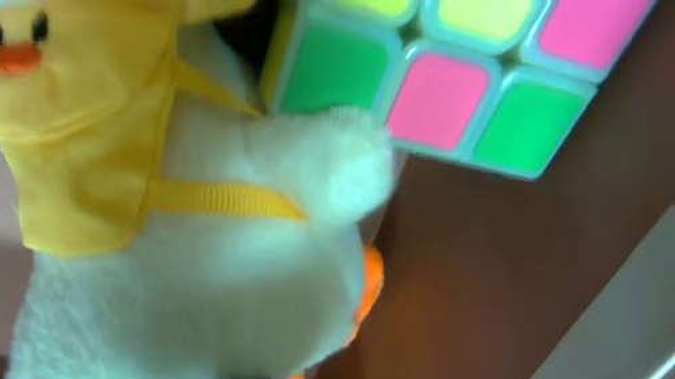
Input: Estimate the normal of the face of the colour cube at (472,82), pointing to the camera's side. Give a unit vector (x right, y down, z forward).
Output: x=0.21, y=0.46, z=-0.87
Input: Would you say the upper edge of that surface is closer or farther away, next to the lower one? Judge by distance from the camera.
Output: closer
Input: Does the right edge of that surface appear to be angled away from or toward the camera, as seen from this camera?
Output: away
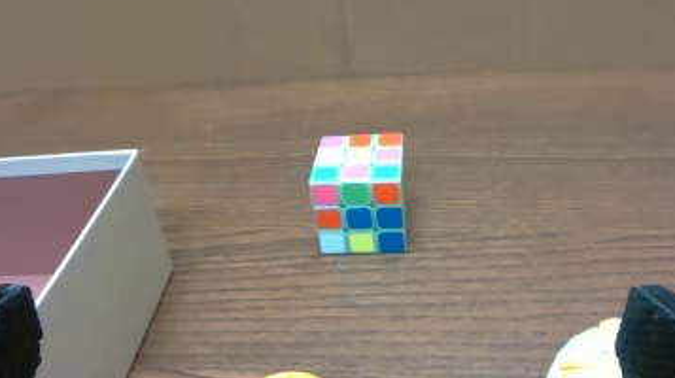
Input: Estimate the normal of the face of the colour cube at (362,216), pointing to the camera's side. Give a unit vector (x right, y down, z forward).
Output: x=-0.06, y=0.58, z=-0.81
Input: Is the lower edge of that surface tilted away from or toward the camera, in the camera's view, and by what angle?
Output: away by 38 deg
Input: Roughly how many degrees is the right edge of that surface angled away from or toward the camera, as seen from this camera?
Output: toward by 2 deg
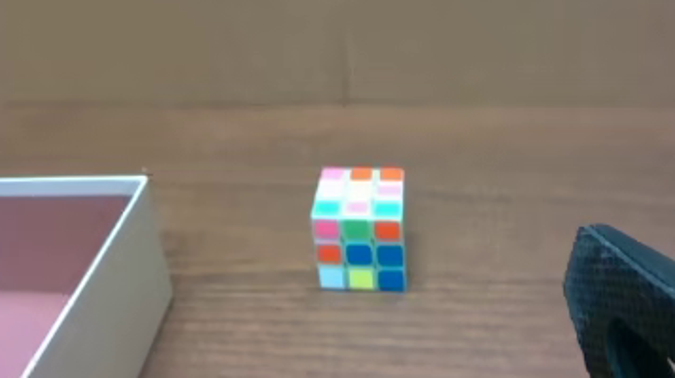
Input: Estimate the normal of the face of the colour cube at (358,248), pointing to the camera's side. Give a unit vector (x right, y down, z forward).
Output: x=-0.07, y=0.56, z=-0.83
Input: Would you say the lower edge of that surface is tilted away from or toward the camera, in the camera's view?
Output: away
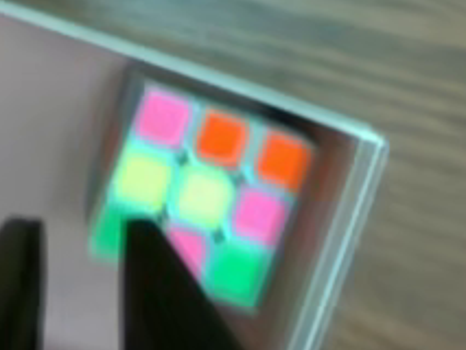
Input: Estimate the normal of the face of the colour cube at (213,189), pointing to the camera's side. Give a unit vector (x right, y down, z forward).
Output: x=0.21, y=0.27, z=-0.94
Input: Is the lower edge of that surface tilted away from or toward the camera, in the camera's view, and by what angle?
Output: away by 17 deg
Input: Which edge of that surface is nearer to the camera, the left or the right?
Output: left
